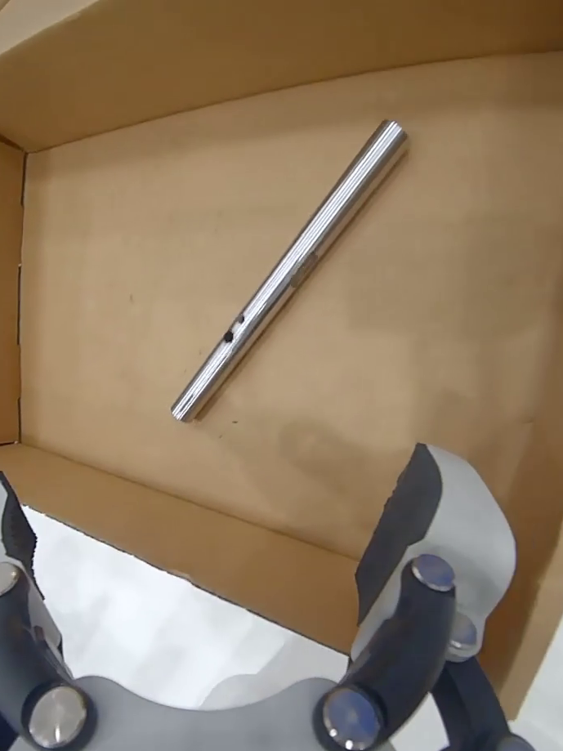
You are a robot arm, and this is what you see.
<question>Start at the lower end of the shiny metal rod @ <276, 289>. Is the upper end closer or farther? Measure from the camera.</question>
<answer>closer</answer>
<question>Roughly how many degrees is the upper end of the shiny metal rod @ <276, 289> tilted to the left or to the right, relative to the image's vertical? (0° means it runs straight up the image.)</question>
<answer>right by 37 deg</answer>
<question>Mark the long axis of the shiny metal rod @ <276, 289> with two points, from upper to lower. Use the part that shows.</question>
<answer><401, 127> and <177, 419></answer>
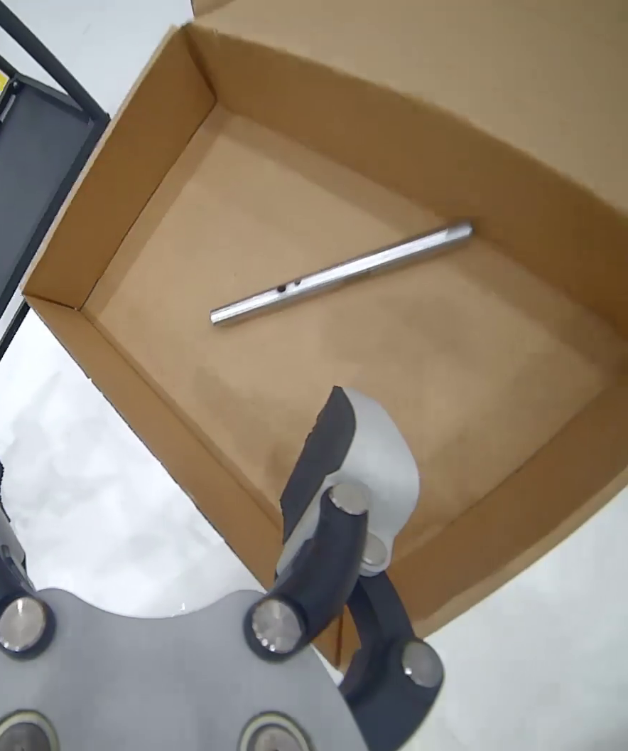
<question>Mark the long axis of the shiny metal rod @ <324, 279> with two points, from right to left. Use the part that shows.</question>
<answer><473, 228> and <209, 319></answer>
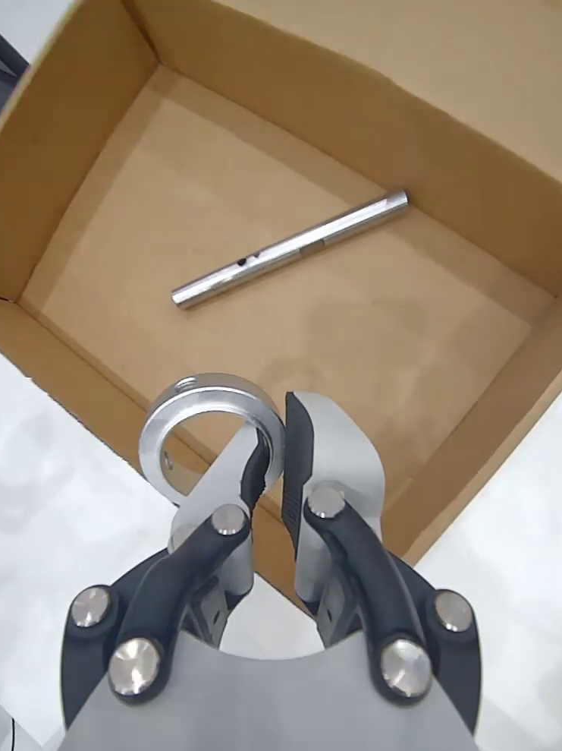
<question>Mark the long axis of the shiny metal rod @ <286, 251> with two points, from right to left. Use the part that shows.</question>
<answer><407, 197> and <174, 303></answer>
